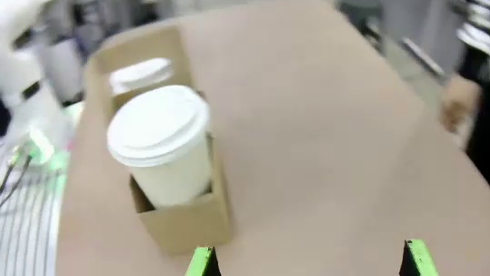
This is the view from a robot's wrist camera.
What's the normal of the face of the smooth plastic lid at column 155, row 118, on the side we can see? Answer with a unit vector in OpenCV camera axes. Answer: x=-0.12, y=-0.68, z=-0.72
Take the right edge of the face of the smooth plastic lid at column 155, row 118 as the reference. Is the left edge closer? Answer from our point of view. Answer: No
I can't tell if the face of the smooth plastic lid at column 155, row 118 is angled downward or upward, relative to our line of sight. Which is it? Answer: Up
